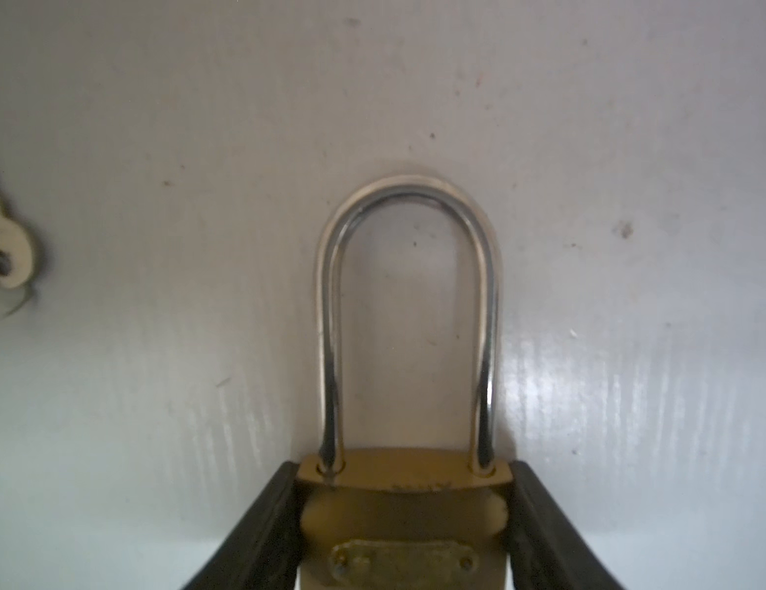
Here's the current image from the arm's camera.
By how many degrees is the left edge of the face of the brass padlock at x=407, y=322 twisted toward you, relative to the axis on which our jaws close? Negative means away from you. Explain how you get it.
Normal (right, down, forward): [-0.07, 0.20, -0.98]
Line between the fingertips: [1.00, 0.00, -0.05]
Result: -1
